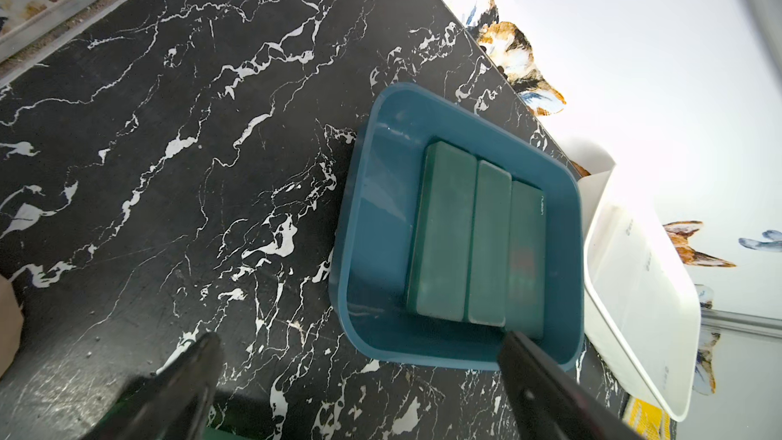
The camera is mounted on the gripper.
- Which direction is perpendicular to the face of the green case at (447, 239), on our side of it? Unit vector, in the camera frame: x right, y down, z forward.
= x=0.45, y=-0.08, z=-0.89
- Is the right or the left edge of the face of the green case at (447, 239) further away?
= the right edge
